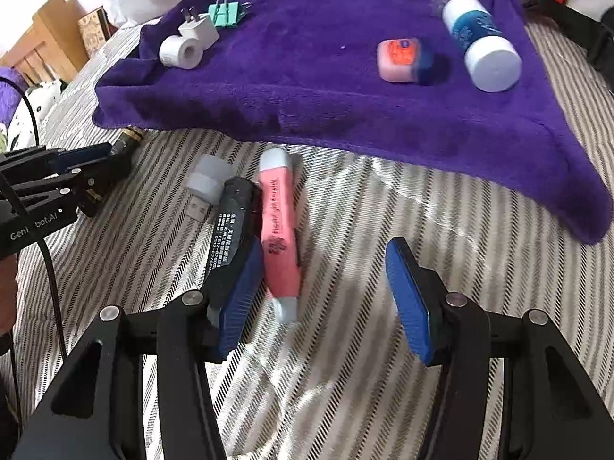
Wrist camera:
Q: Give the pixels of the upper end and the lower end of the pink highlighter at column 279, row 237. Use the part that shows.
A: column 276, row 148 and column 285, row 325
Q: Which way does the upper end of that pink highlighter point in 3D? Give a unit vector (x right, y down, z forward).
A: x=-0.09, y=-0.93, z=0.36
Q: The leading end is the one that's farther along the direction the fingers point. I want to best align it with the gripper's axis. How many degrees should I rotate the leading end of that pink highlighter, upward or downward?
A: turn it 42° downward
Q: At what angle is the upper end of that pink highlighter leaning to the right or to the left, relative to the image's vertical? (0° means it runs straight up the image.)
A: 3° to the left
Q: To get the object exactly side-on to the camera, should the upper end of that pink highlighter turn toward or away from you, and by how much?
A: turn it 22° toward me
